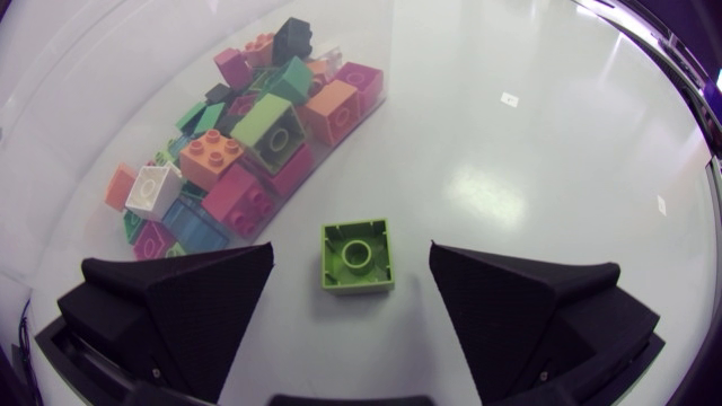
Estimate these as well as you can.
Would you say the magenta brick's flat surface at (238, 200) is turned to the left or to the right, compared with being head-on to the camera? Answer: Right.
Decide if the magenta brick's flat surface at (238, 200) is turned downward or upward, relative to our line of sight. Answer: Down.
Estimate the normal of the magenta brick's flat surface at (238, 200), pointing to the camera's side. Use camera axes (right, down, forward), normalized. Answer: (0.83, 0.46, -0.31)
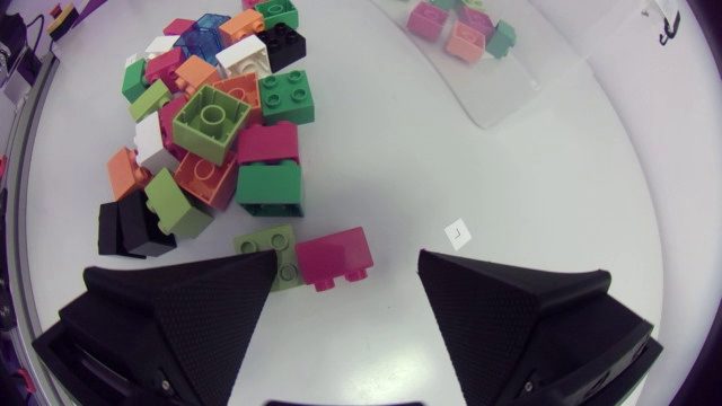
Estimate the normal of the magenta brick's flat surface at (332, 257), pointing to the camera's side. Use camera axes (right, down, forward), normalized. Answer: (0.09, -0.15, -0.98)
